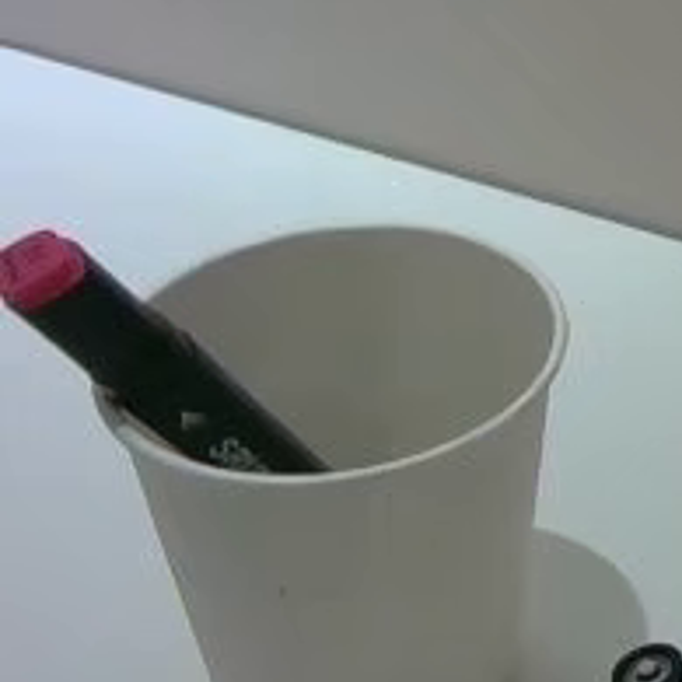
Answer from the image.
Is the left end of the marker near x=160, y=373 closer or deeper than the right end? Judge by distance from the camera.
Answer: closer
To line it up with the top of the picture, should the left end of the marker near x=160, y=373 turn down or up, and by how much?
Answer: turn it down by 39°
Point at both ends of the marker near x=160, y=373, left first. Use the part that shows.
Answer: x=4, y=247 and x=303, y=489
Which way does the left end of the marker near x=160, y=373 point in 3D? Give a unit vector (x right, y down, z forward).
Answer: (-0.52, -0.57, -0.64)
